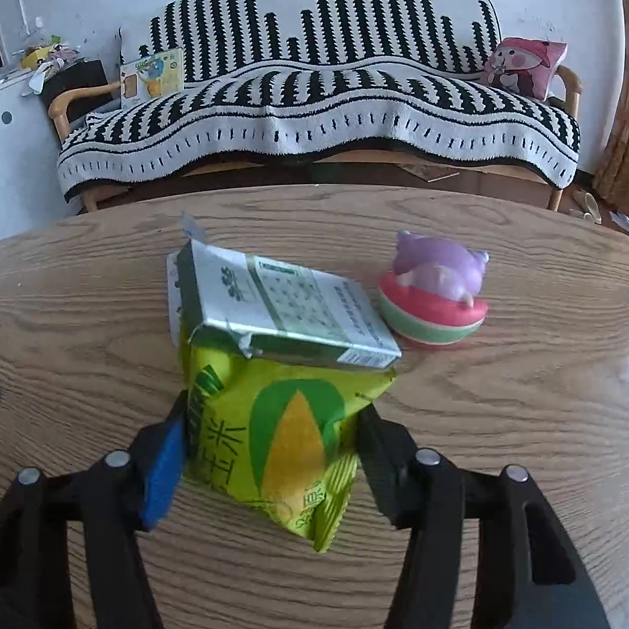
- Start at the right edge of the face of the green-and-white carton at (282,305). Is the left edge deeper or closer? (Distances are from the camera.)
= closer
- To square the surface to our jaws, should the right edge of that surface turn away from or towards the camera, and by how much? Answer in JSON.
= {"turn": "towards", "degrees": 20}
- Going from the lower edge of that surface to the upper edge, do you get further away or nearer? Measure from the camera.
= further away
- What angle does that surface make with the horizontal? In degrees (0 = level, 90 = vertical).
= 30 degrees
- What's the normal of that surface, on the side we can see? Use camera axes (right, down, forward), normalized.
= x=0.41, y=-0.74, z=-0.54
